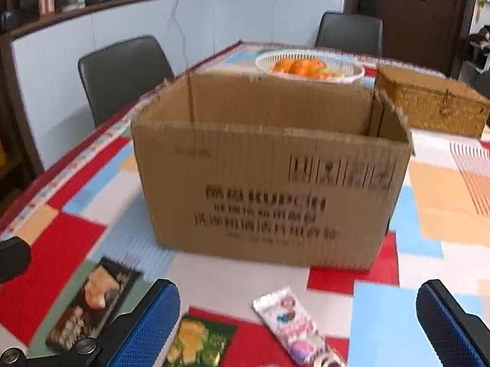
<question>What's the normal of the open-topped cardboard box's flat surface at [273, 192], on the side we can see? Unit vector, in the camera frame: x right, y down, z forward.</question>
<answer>[-0.20, 0.59, -0.78]</answer>
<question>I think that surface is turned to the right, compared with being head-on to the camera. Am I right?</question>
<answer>no</answer>
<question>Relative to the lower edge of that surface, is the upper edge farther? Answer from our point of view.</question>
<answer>no</answer>
